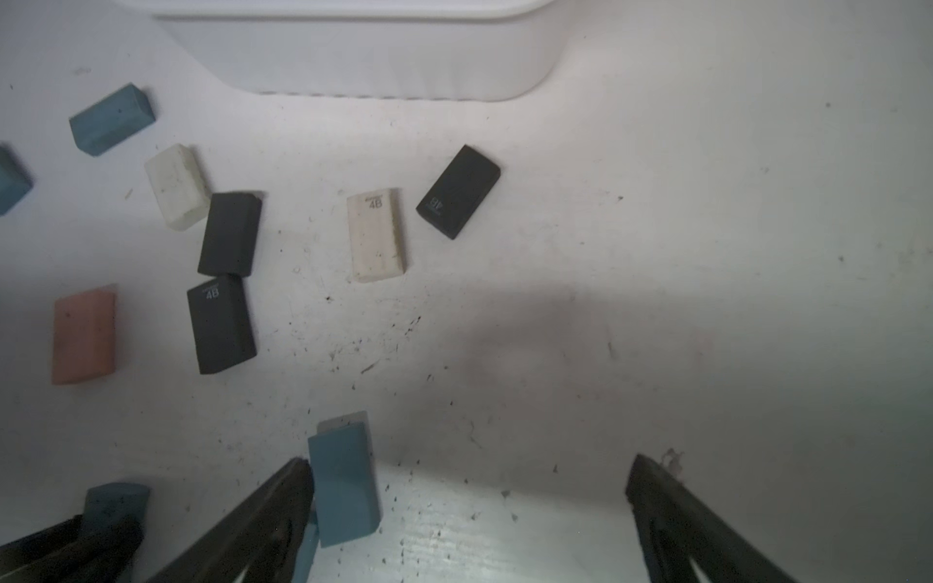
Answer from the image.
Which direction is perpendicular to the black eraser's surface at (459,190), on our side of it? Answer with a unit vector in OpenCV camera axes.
x=-0.03, y=-0.19, z=-0.98
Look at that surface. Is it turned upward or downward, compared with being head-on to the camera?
up
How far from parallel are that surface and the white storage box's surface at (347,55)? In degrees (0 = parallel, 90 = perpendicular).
81°
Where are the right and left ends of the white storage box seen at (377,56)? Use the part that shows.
(565,61) and (138,50)
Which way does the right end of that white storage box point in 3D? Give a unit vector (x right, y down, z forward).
x=0.99, y=0.07, z=-0.07
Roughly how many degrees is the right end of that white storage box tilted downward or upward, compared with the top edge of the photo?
2° down
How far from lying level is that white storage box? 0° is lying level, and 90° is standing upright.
2°
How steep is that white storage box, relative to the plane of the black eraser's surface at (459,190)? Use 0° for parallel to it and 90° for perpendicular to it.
2°
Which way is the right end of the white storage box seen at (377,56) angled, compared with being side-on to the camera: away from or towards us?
towards
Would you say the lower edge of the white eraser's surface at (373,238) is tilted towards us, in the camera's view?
yep
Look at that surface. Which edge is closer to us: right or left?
right
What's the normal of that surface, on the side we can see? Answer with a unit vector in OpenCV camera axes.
x=-0.08, y=-0.20, z=-0.98
